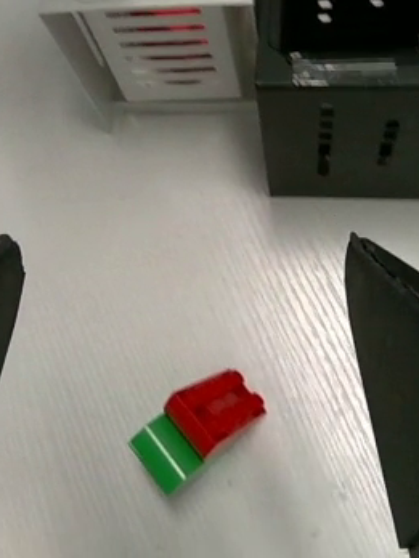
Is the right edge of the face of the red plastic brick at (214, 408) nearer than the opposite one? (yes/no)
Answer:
No
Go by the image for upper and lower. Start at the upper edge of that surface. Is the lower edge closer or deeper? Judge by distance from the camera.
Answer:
Closer
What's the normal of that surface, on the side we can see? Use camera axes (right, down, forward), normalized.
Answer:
x=0.55, y=-0.71, z=-0.44
